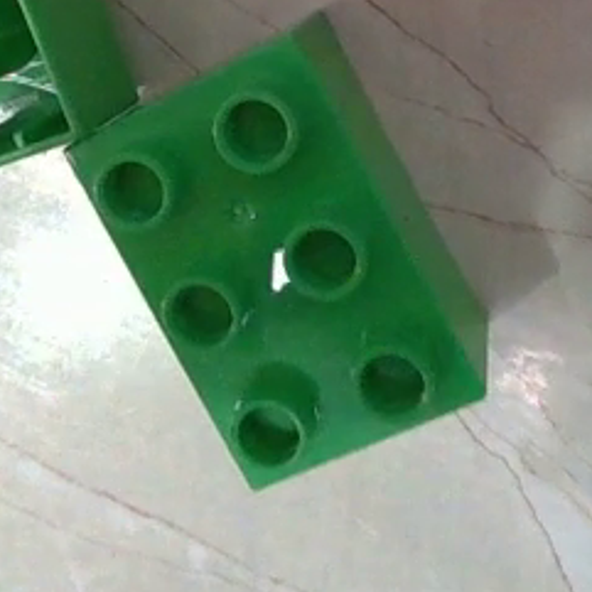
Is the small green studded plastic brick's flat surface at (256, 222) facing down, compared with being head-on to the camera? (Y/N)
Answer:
Y
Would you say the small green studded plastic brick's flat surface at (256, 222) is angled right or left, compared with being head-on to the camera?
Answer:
left
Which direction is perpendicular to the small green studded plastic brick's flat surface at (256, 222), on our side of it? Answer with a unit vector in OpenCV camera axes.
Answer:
x=-0.19, y=0.42, z=-0.89
